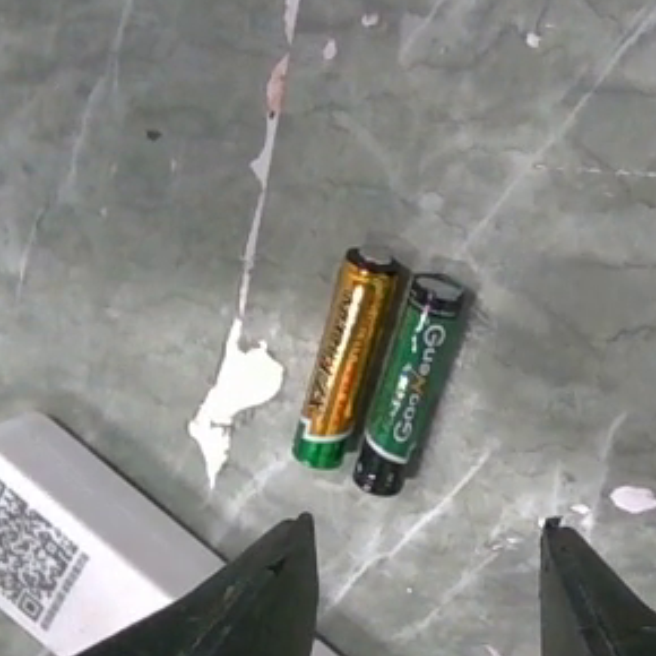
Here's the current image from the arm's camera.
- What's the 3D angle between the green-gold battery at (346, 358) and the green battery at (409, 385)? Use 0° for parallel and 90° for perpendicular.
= 1 deg
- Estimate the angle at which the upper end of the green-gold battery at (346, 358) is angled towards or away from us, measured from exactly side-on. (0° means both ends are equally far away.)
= 22 deg towards
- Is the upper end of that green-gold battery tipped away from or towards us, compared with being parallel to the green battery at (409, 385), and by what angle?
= 0 deg
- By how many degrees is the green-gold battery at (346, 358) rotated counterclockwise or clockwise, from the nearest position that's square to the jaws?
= 20 deg CW
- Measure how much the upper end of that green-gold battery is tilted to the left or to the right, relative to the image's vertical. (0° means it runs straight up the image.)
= 16 deg right
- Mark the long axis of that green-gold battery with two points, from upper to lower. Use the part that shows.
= (378, 248) and (314, 468)
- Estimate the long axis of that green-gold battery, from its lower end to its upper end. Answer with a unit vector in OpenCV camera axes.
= x=0.26, y=-0.90, z=-0.35
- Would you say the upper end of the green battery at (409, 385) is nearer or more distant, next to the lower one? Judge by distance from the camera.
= nearer
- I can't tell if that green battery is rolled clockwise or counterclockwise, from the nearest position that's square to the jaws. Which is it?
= CW
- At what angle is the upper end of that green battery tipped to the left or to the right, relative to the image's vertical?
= 19 deg right
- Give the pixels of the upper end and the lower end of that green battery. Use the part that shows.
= (447, 277) and (371, 493)
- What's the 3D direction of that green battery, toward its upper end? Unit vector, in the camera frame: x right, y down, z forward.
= x=0.28, y=-0.90, z=-0.34
